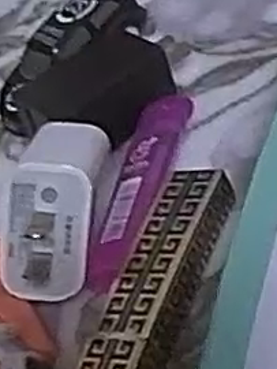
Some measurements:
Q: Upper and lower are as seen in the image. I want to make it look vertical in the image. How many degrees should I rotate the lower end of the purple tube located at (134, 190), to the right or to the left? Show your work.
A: Ends: lower (96, 291); upper (177, 92)
Result: turn it right by 22°
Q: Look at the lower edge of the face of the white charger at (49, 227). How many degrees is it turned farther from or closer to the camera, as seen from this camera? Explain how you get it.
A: Normal (right, down, forward): x=-0.07, y=0.32, z=-0.95
Result: farther by 22°
